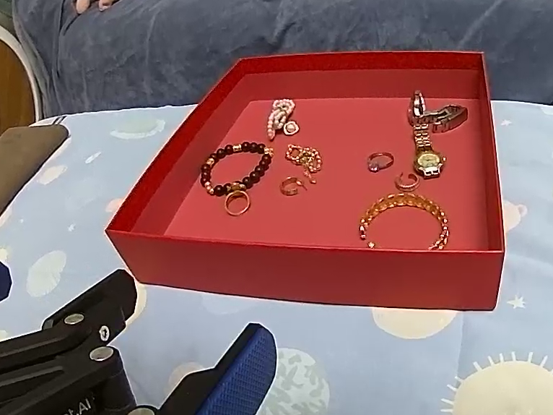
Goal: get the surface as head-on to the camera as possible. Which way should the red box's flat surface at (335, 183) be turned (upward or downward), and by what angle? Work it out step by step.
Normal (right, down, forward): [-0.24, -0.72, -0.65]
Result: turn it downward by 50 degrees
